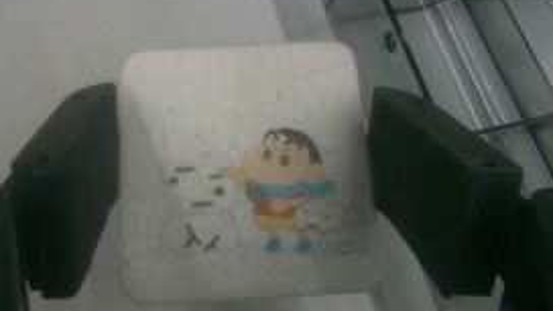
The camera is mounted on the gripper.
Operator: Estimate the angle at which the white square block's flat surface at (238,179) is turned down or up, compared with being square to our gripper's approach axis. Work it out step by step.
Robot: Normal (right, down, forward): [0.16, -0.09, -0.98]
Fingers: [-0.16, -0.45, 0.88]
Result: up by 32 degrees
